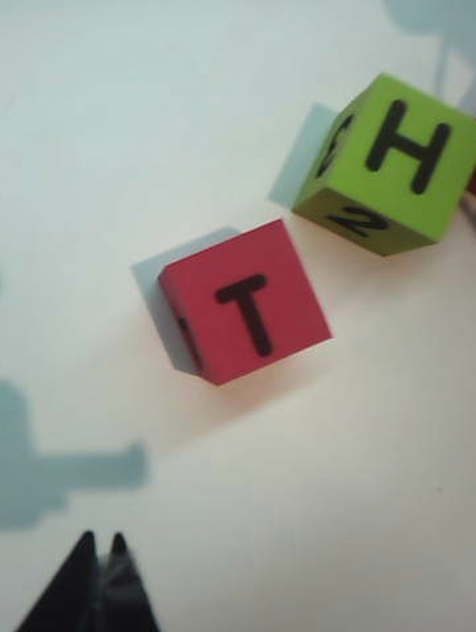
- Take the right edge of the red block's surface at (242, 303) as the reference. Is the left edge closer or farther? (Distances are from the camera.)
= closer
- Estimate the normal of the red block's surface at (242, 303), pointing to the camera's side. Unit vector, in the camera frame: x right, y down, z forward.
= [0.18, -0.04, -0.98]
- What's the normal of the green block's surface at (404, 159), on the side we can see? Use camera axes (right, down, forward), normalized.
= [0.19, -0.03, -0.98]
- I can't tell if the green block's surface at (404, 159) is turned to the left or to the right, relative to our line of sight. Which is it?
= right
